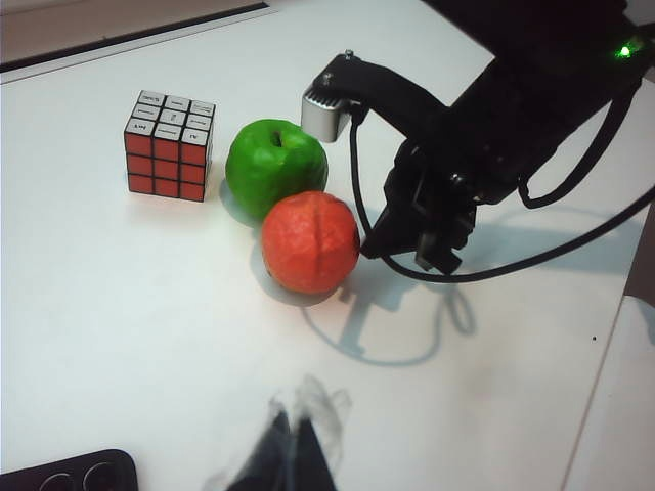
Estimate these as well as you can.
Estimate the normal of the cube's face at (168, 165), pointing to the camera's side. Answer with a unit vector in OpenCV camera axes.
x=0.05, y=0.74, z=-0.67
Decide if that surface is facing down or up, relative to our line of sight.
down
